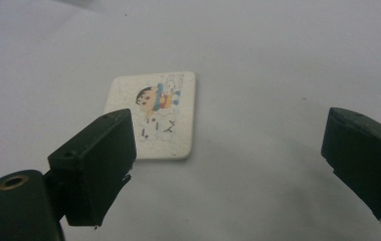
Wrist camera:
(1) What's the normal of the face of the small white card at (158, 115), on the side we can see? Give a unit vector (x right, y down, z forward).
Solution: x=-0.23, y=-0.43, z=-0.87
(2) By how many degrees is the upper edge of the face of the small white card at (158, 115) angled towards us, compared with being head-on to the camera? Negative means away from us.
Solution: -29
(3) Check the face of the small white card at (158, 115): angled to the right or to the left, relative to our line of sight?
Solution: To the left.
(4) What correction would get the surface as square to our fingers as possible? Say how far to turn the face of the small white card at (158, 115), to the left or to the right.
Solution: Turn it 12 degrees to the right.
